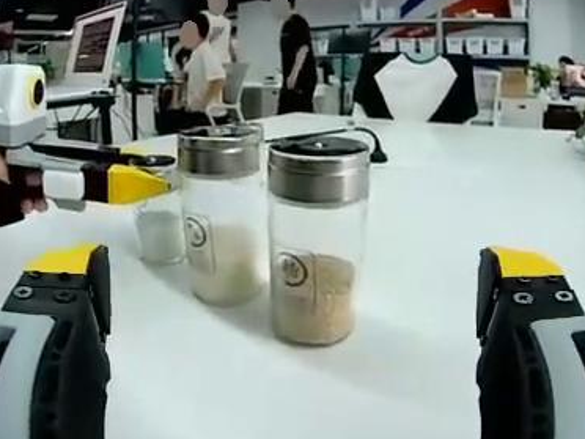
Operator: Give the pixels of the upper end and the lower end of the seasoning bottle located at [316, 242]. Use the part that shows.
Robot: [318, 137] and [313, 345]
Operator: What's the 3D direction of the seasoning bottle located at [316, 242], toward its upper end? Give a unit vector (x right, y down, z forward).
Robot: (-0.01, -0.90, -0.43)
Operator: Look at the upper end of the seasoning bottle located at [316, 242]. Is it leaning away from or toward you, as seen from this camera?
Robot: toward
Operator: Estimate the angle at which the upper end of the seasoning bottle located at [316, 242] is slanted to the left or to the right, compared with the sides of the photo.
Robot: right by 1 degree
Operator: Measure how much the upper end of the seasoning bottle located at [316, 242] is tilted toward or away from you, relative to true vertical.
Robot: toward by 1 degree
